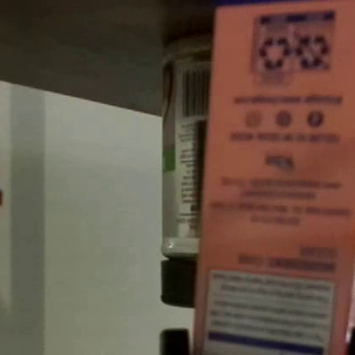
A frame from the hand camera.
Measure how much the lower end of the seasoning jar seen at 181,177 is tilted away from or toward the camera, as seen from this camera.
toward by 4°
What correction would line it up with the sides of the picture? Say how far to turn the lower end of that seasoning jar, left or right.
turn it right by 2°
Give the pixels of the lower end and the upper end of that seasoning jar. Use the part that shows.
176,306 and 187,35
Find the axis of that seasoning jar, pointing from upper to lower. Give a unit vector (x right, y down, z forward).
[-0.04, 1.00, -0.07]
